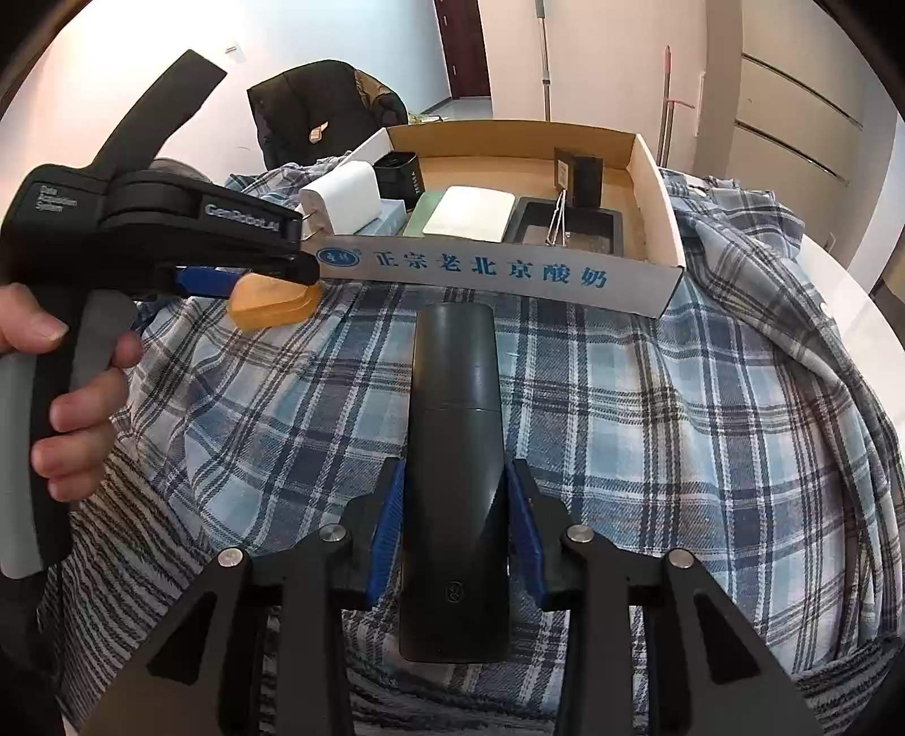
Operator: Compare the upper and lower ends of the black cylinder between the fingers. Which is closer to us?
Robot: lower
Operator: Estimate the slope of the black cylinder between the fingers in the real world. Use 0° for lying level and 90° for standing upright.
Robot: 2 degrees
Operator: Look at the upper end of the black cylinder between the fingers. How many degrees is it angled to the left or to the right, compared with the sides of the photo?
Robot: 0 degrees
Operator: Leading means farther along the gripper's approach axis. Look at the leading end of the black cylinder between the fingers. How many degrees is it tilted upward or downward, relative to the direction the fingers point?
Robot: up by 44 degrees
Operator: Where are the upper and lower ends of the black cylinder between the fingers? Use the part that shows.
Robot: (456,302) and (454,664)
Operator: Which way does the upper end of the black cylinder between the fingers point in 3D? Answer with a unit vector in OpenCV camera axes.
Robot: [0.01, -0.84, 0.55]
